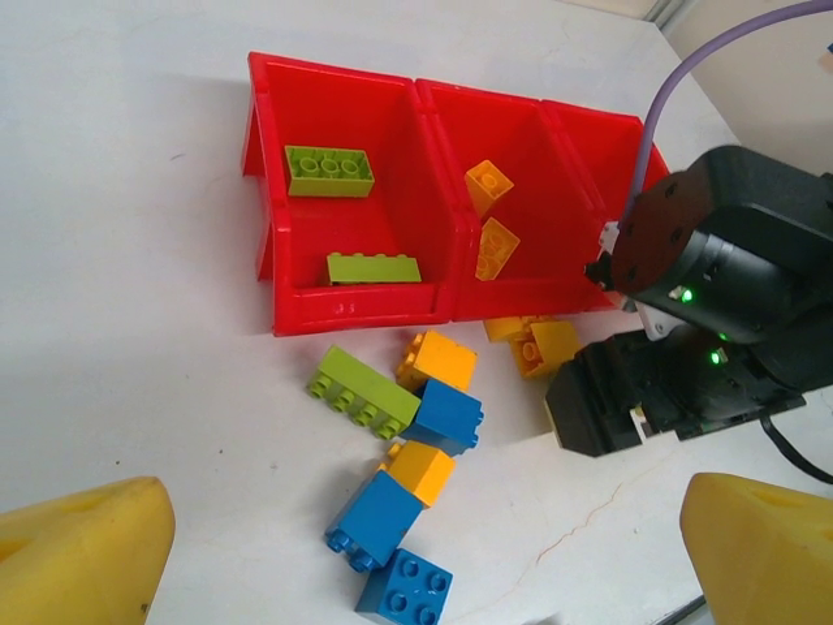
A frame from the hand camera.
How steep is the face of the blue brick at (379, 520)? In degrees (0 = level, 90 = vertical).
2 degrees
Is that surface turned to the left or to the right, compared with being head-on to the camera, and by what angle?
17 degrees to the right
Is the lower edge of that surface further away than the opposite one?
nope
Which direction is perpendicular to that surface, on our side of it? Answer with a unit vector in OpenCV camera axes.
[0.35, -0.48, -0.81]
